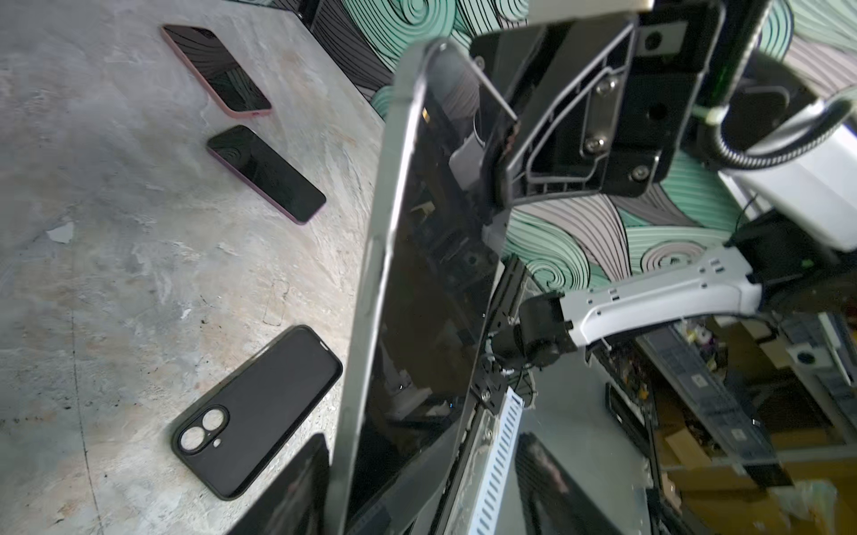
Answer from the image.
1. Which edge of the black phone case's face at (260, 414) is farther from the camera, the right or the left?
the right edge
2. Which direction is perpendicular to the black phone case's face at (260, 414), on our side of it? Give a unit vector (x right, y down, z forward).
x=0.62, y=-0.48, z=-0.62
